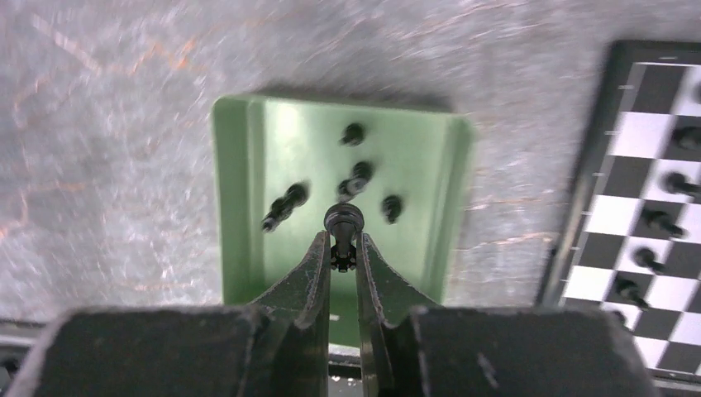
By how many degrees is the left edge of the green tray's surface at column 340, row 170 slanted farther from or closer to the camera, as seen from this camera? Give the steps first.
Normal (right, down, forward): (-0.13, 0.35, -0.93)
Result: Farther by 9°.
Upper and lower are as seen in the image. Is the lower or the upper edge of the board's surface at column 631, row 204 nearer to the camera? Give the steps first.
Normal (right, down, forward): (-0.14, 0.34, -0.93)
Result: Upper.
